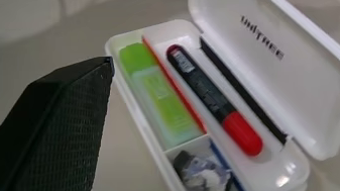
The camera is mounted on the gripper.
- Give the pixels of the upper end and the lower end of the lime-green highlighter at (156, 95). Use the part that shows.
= (128, 44) and (184, 145)
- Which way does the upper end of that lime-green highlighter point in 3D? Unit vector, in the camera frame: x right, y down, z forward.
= (-0.40, -0.67, 0.63)
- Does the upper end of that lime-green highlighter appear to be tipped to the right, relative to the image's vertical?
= No.
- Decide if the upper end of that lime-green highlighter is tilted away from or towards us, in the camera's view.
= Away from us.
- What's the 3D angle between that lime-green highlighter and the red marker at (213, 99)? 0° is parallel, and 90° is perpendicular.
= 6°.
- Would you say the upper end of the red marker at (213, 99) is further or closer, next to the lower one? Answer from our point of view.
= Further.
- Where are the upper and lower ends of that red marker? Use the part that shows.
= (169, 47) and (259, 152)
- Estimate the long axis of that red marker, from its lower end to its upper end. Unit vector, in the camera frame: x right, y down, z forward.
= (-0.49, -0.64, 0.59)
